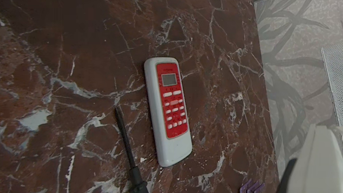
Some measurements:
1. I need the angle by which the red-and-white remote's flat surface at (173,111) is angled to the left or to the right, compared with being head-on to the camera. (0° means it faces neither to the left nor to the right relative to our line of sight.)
Right by 51 degrees
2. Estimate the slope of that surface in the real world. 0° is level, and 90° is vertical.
2 degrees
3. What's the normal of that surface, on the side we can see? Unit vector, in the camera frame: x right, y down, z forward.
(0.76, -0.18, -0.62)
